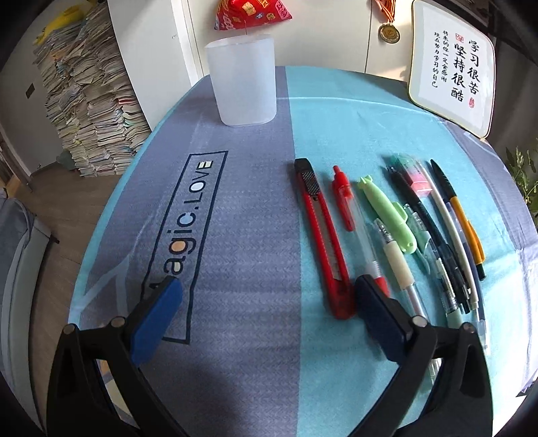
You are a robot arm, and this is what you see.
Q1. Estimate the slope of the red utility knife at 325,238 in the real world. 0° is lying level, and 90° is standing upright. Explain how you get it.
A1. Ends: upper 301,157; lower 344,319
Axis, lower to upper (right, down, forward): [-0.12, -0.84, 0.53]
Up: [-0.06, -0.54, -0.84]
Result: 1°

